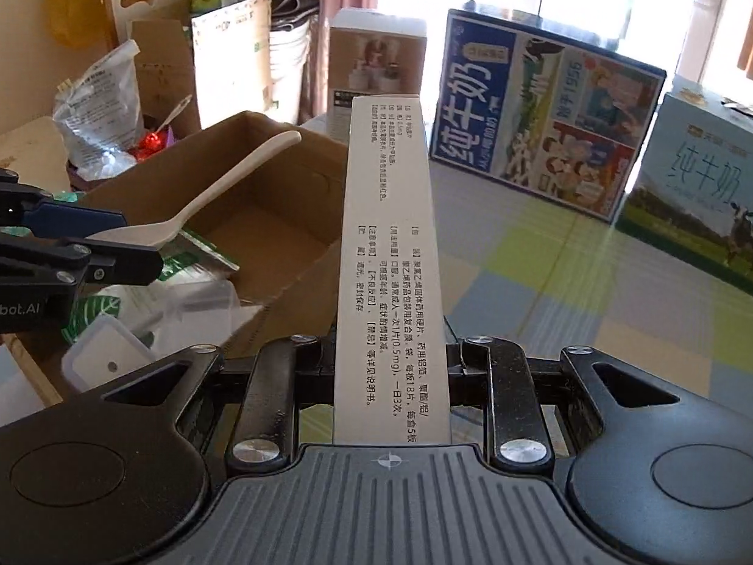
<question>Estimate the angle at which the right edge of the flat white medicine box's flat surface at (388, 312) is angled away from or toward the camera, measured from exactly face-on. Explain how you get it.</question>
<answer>Normal (right, down, forward): x=-0.03, y=-0.50, z=-0.86
Result: 1° toward</answer>
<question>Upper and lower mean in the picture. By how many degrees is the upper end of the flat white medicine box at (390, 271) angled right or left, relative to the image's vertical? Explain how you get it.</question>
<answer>Ends: upper (386, 95); lower (394, 445)
Result: 1° left</answer>
